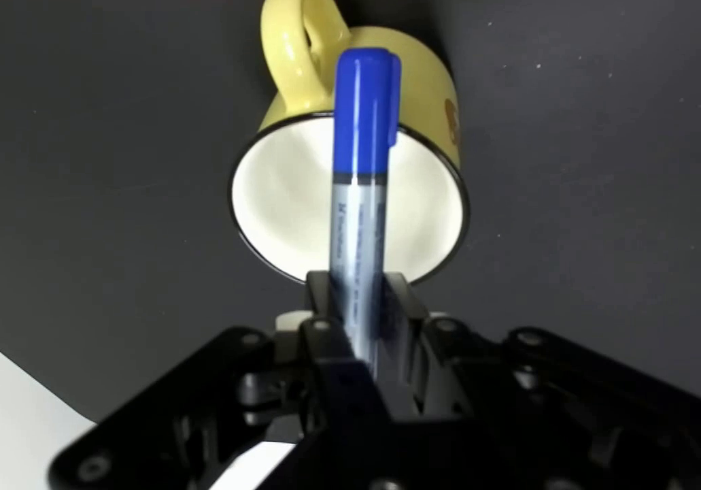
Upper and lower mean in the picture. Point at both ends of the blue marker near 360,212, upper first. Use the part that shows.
366,48 and 354,368

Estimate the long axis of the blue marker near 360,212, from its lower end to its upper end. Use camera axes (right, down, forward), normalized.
x=0.03, y=-0.98, z=-0.21

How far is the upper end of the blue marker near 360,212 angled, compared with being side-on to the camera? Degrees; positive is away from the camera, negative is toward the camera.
-9

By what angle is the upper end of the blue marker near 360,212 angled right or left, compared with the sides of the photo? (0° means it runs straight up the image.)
2 degrees right

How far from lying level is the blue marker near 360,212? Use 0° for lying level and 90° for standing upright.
34 degrees

